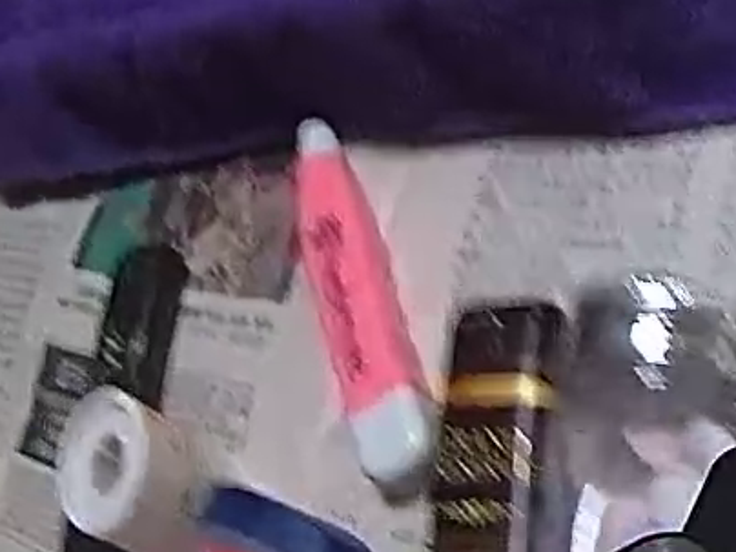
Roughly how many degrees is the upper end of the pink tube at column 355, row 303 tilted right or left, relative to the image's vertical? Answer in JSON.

{"direction": "left", "degrees": 16}

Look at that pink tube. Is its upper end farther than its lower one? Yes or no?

Yes

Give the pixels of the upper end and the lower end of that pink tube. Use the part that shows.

column 311, row 120 and column 412, row 482

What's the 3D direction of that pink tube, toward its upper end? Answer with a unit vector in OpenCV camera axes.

[-0.21, -0.75, 0.63]

